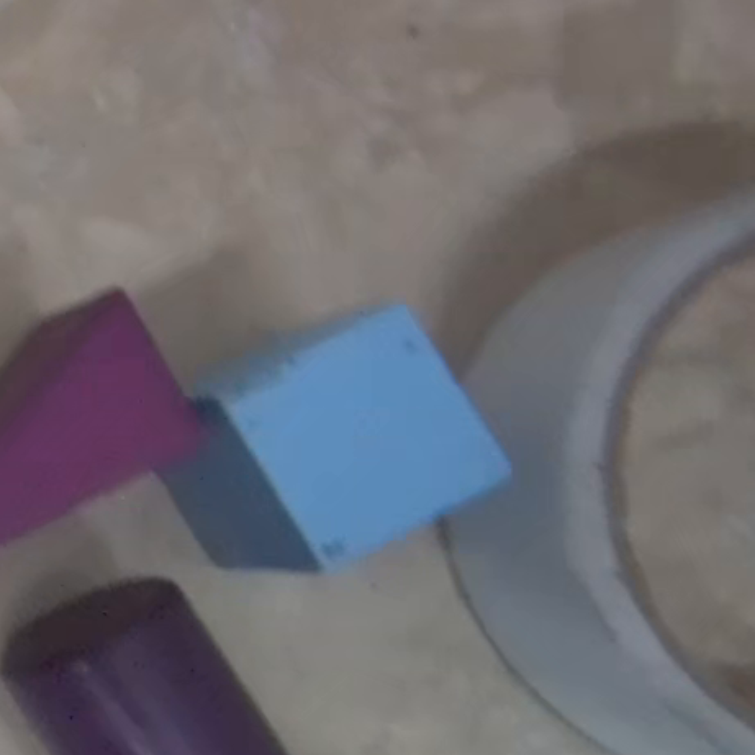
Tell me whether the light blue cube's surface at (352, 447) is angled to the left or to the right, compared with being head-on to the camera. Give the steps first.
Normal (right, down, forward): (0.55, -0.11, -0.83)
Result: Right
